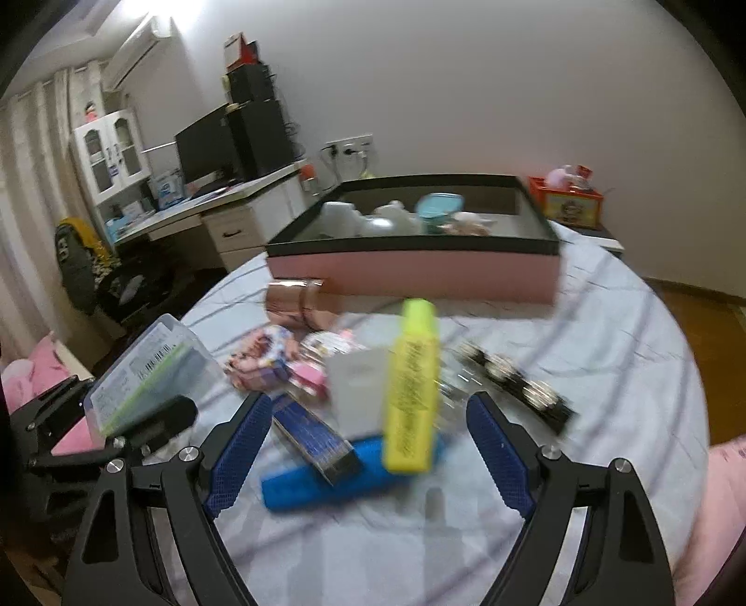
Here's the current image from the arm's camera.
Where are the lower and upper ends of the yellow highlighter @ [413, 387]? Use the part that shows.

[402, 473] and [421, 299]

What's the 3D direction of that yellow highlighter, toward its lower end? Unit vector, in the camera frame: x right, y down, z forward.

(-0.17, 0.65, -0.75)

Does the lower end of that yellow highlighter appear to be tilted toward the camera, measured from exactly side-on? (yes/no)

Yes.

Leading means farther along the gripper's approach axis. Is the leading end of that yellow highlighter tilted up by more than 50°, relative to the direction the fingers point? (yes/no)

No.

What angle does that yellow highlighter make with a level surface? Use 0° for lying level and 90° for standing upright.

2°.

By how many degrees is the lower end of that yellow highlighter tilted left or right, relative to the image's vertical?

Left by 6°.

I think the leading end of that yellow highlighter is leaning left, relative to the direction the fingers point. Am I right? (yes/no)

No.

